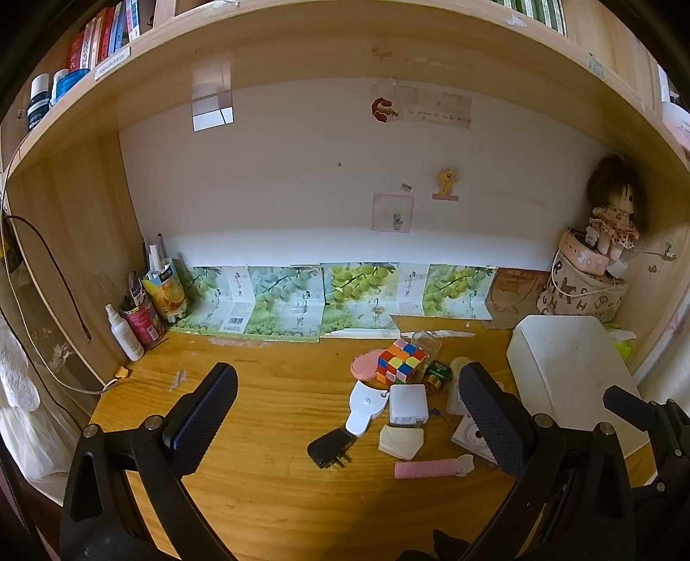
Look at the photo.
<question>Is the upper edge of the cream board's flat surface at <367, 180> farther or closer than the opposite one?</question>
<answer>Closer.</answer>
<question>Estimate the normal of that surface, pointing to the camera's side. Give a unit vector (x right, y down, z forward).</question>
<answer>x=-0.03, y=0.56, z=-0.83</answer>
